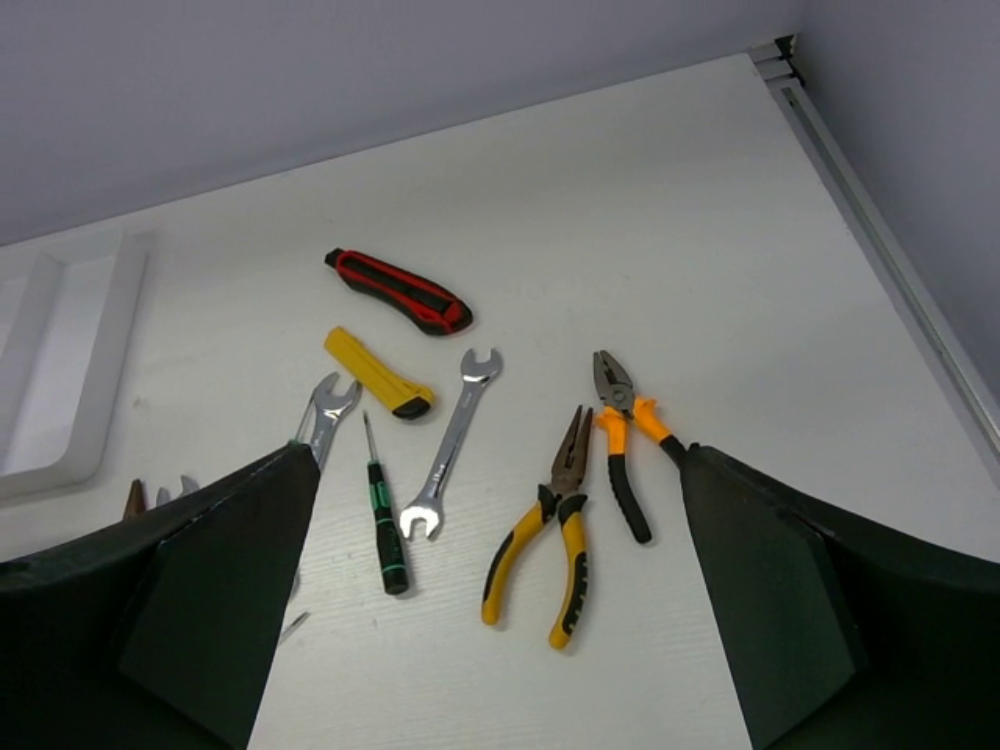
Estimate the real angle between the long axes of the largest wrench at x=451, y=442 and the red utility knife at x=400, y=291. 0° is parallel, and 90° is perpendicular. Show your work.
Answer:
Ends: lower x=413, y=540; upper x=488, y=346
Axis, upper to lower (right, down, forward): (-0.32, 0.86, -0.41)
Other ends: right x=469, y=326; left x=327, y=254
Other axis, left to right: (0.80, 0.43, -0.42)
Result: 73 degrees.
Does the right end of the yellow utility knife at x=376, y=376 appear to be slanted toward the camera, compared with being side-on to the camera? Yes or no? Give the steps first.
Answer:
Ends: right x=423, y=417; left x=328, y=334
Axis, left to right (right, down, forward): (0.69, 0.50, -0.53)
Result: Yes.
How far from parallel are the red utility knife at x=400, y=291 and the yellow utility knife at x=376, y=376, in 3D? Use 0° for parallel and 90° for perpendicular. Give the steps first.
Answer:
Ends: left x=327, y=254; right x=469, y=326
Axis, right to left (right, down, forward): (-0.80, -0.43, 0.42)
Other ends: right x=423, y=417; left x=328, y=334
Other axis, left to right: (0.69, 0.50, -0.53)
Result: 10 degrees.
